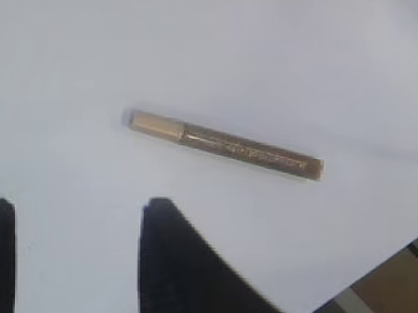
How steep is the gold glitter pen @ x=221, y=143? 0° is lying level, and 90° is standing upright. 1 degree
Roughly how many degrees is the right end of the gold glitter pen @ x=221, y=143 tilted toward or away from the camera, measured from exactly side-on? away by 22 degrees
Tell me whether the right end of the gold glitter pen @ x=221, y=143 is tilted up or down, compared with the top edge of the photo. down
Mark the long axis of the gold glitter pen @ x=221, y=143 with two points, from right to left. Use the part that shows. x=322, y=171 and x=129, y=119
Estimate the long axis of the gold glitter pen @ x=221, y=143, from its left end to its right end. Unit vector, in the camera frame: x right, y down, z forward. x=0.91, y=0.23, z=0.35
